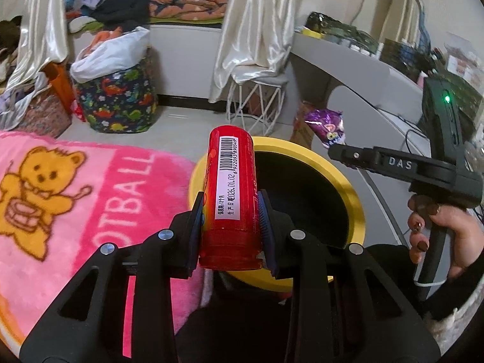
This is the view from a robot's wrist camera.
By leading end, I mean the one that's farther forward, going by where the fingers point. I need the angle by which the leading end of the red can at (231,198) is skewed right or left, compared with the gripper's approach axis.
1 degree right
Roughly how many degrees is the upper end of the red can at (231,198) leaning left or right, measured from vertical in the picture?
0 degrees
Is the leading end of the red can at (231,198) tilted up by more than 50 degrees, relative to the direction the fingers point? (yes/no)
no
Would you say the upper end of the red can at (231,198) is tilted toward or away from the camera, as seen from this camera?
away from the camera
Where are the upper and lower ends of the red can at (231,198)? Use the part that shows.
(231,125) and (230,270)
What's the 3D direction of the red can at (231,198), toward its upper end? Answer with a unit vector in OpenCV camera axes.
x=-0.02, y=-0.87, z=0.49
